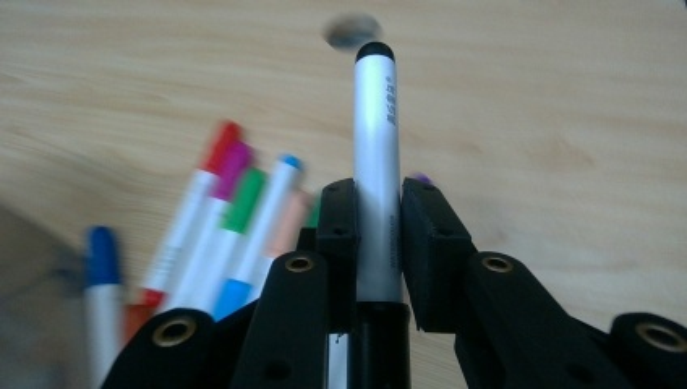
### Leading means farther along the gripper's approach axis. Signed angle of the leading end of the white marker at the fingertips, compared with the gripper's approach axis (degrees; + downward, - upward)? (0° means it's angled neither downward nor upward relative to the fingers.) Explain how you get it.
Ends: upper 375,42; lower 380,300
Axis, lower to upper (right, down, forward): x=0.01, y=-0.96, z=0.29
Fingers: x=-0.01, y=-0.31, z=0.95
Result: -55

